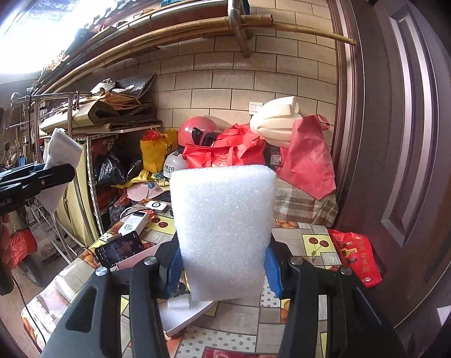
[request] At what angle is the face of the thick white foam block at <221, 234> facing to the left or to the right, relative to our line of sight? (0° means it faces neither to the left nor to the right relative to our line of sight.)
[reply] To the right by 7°
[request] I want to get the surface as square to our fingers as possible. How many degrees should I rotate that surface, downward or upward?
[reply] Turn it upward by 1°
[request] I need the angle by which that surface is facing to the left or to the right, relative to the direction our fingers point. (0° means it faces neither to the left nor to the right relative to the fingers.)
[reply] To the right by 6°
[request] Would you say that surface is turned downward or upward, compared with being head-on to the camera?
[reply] Downward
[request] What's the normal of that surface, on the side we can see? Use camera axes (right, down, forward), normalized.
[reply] x=0.12, y=0.25, z=-0.96
